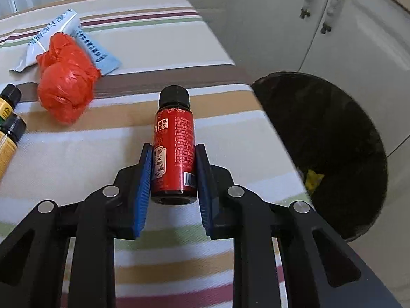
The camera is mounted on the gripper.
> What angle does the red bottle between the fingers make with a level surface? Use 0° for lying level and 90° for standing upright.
1°.
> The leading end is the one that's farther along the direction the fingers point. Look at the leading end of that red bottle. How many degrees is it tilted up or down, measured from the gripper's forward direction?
33° up.
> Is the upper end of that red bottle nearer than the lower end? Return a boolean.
False
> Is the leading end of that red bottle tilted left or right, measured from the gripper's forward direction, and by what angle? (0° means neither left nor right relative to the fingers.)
1° right.
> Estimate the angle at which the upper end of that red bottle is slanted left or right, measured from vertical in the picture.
1° right.
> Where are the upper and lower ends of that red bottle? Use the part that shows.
(174,85) and (172,205)
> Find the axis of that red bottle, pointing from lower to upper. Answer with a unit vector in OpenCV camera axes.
(-0.07, -0.89, 0.45)
